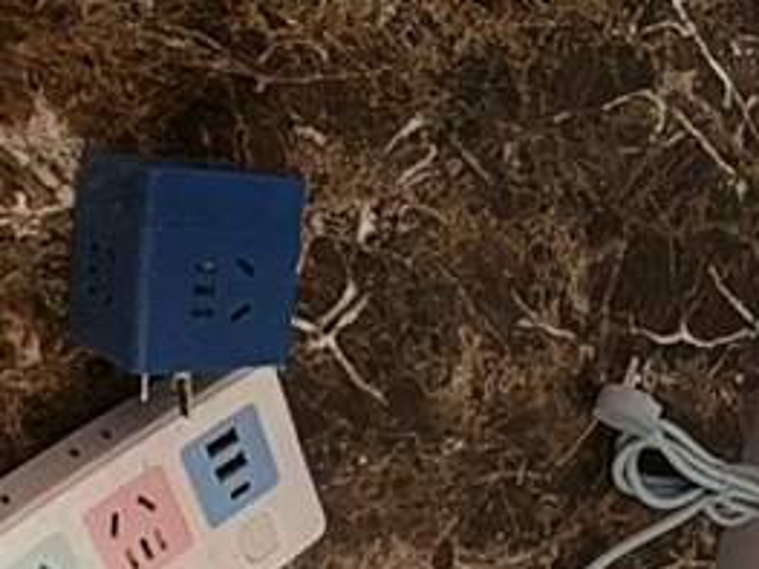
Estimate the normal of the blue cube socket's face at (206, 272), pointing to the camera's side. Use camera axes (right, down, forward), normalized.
x=0.63, y=0.18, z=-0.75
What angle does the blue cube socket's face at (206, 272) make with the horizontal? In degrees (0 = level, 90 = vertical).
0°.
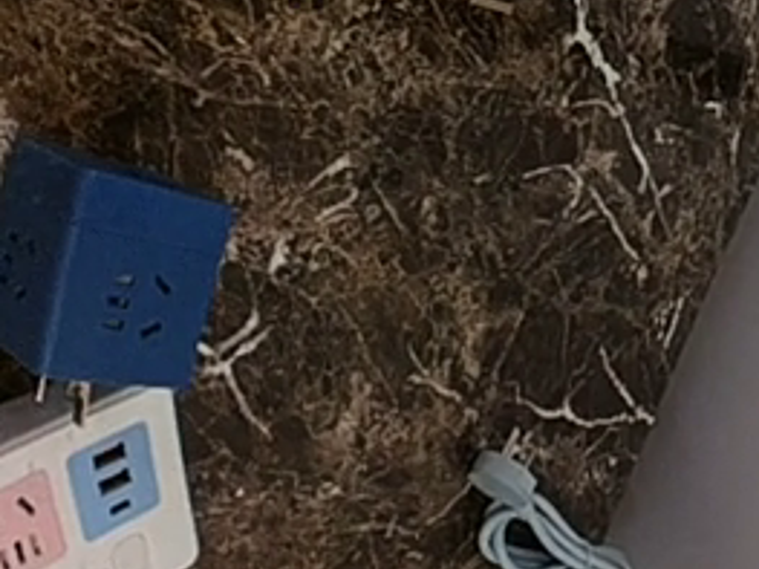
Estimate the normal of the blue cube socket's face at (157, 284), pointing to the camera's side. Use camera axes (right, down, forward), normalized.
x=0.68, y=0.27, z=-0.68
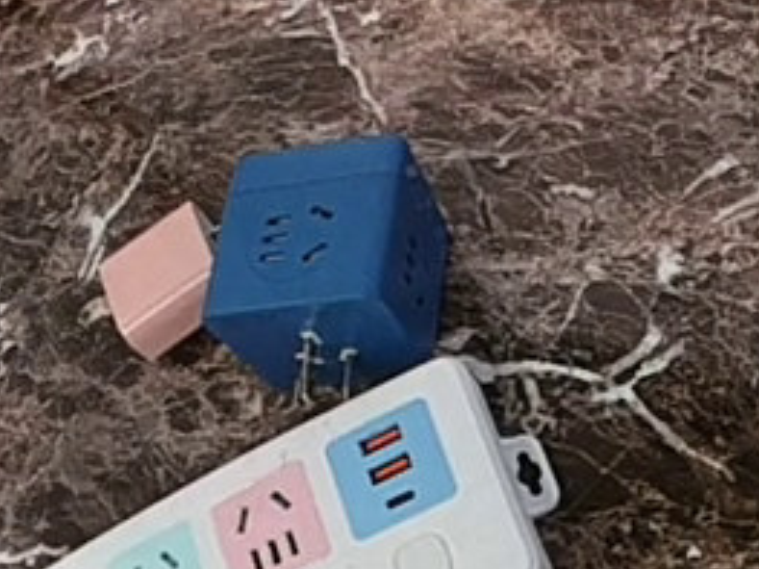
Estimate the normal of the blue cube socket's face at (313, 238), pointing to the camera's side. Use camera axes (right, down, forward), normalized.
x=-0.32, y=-0.49, z=-0.81
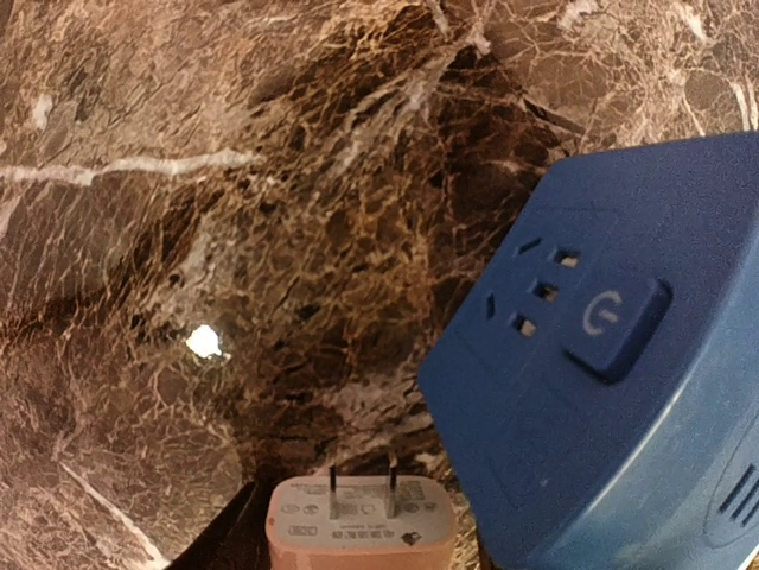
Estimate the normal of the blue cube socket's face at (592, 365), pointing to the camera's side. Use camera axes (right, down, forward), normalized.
x=-0.85, y=-0.50, z=-0.19
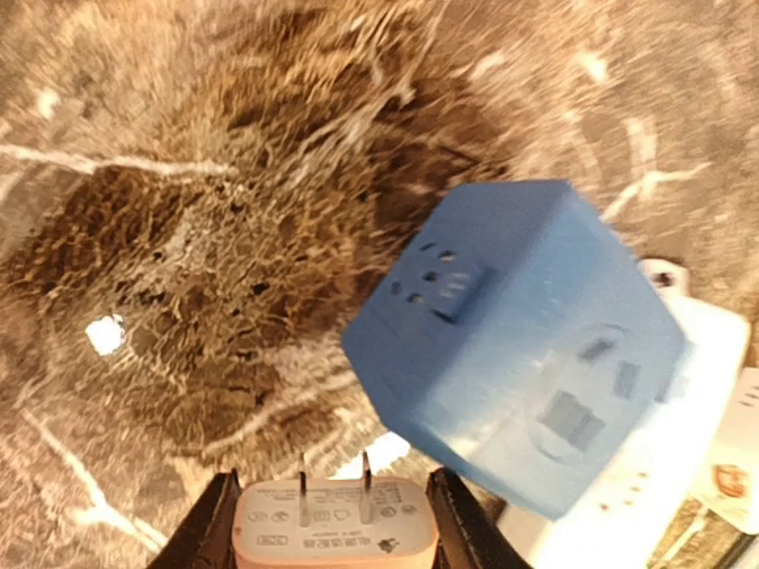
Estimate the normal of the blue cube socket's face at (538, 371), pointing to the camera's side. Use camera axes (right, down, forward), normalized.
x=0.24, y=0.17, z=-0.96
